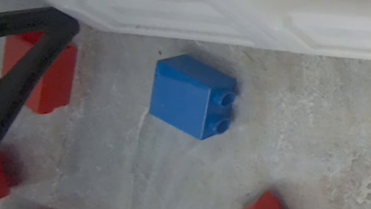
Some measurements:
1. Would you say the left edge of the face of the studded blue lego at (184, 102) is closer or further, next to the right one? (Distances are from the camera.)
Further.
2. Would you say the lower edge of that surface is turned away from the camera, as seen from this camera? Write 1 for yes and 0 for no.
1
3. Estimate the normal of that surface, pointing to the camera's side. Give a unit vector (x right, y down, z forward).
(-0.77, 0.25, -0.58)
